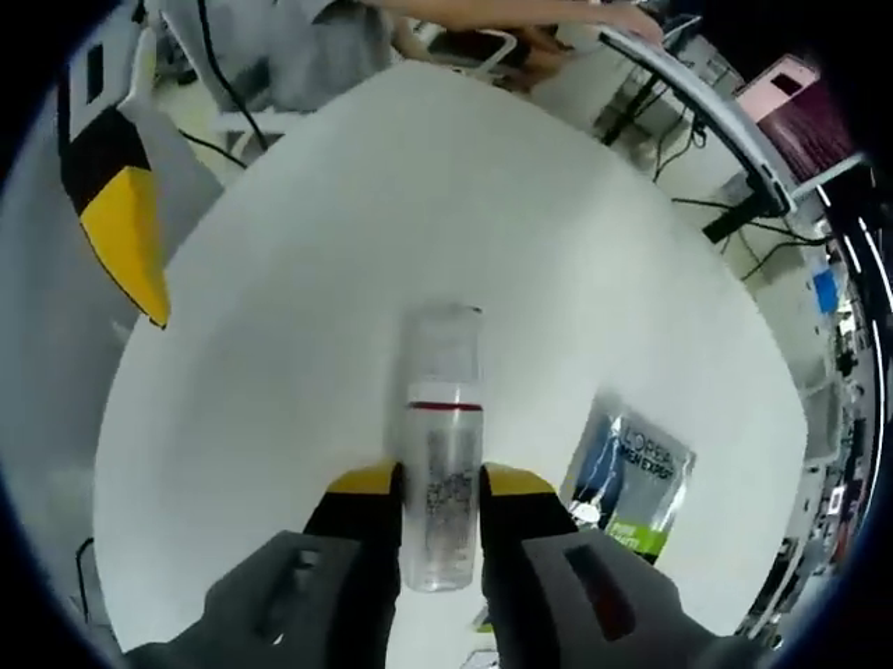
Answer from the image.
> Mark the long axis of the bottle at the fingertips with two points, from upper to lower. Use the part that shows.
column 445, row 304 and column 437, row 592
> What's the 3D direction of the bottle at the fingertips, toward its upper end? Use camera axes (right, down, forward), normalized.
[0.02, -0.95, 0.30]
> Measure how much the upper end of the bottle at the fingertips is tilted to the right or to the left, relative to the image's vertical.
Right by 2°.
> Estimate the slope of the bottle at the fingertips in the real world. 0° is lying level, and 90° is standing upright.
2°.
